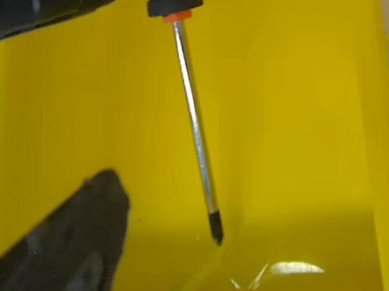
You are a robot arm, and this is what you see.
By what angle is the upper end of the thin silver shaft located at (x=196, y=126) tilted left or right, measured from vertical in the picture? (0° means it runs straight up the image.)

11 deg left.

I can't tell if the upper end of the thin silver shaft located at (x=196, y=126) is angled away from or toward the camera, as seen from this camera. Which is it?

Toward the camera.

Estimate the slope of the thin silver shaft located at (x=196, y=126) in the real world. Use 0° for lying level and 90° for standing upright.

24 deg.

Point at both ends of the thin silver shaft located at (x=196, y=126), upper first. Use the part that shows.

(x=176, y=20) and (x=219, y=244)

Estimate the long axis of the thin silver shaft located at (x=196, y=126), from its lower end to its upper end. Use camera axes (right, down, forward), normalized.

x=-0.25, y=-0.91, z=-0.33

